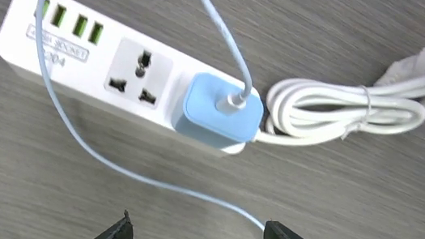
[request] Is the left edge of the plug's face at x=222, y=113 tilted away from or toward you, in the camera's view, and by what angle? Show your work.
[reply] Normal (right, down, forward): (0.31, -0.07, -0.95)
Result: 20° toward
